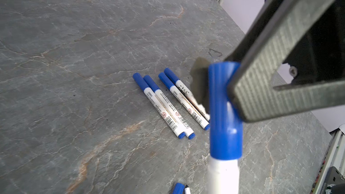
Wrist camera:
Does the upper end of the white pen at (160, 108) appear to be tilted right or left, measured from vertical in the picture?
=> Left.
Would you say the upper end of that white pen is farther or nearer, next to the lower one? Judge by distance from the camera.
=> Farther.
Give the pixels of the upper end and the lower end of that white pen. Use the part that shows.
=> (134, 73) and (182, 137)
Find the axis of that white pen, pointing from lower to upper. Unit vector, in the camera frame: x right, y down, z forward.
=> (-0.56, -0.70, 0.45)
